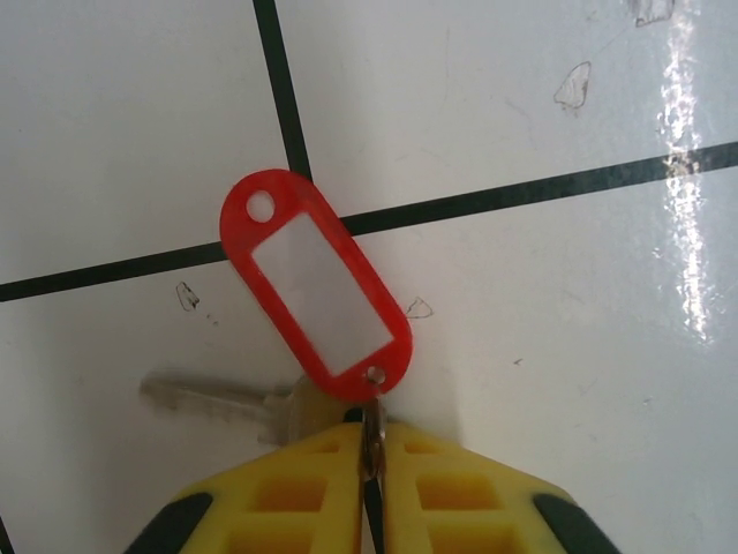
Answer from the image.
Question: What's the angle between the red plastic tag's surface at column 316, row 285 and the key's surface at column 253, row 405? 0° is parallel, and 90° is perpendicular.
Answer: 1°

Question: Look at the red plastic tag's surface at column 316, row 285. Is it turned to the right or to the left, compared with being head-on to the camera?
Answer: to the left

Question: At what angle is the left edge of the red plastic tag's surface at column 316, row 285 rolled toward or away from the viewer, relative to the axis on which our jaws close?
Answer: away from the viewer by 9°

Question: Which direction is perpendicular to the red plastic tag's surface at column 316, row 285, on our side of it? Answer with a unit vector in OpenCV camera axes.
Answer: x=-0.15, y=0.21, z=-0.97

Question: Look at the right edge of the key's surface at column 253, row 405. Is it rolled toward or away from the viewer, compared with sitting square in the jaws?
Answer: toward the viewer

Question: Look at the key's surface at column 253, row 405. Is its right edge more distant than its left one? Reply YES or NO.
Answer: NO

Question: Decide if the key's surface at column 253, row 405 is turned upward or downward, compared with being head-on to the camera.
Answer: downward

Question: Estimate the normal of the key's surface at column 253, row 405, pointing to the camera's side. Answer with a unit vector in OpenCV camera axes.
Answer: x=-0.14, y=0.20, z=-0.97

